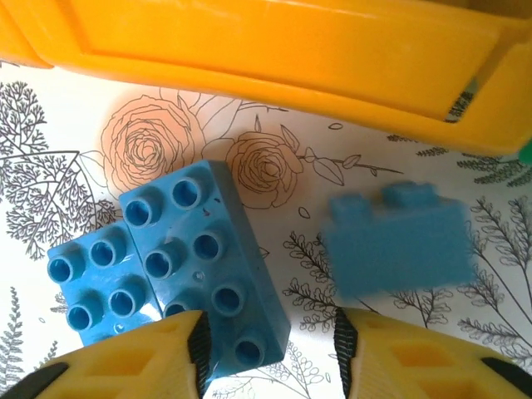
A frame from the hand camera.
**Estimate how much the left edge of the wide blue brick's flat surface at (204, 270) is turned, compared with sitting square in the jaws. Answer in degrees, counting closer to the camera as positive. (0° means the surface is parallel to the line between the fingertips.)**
-5

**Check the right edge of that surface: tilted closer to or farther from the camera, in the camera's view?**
closer

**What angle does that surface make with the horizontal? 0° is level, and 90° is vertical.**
5 degrees

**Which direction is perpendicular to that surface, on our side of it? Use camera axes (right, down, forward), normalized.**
x=-0.10, y=0.05, z=-0.99

